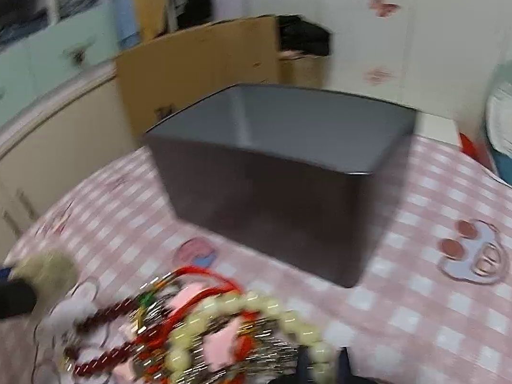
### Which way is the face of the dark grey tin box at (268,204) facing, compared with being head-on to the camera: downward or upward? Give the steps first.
Normal (right, down, forward): (-0.58, 0.54, -0.61)
Result: downward

